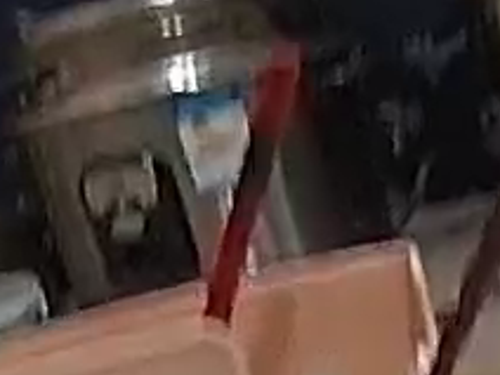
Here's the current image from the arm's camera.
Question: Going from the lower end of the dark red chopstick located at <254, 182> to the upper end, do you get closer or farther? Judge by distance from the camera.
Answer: closer

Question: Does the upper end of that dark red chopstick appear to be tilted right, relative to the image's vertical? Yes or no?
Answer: yes

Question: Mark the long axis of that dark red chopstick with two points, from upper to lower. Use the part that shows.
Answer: <293, 44> and <216, 322>

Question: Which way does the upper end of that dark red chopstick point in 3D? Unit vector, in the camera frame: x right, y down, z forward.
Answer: x=0.23, y=-0.95, z=-0.22

